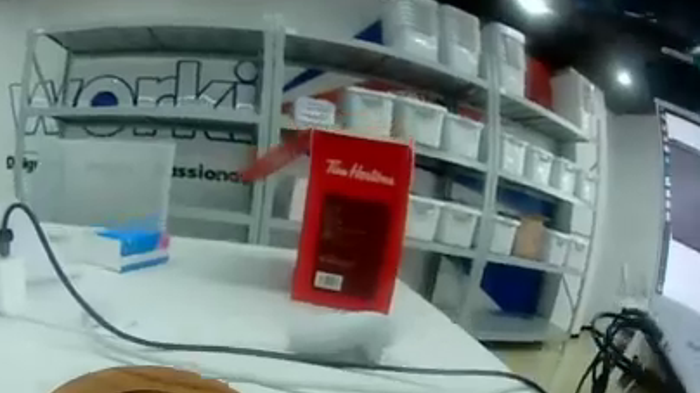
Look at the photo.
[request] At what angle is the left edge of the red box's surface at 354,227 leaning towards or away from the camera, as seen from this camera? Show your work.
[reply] Normal (right, down, forward): x=0.06, y=-0.01, z=-1.00
Result: towards by 4 degrees
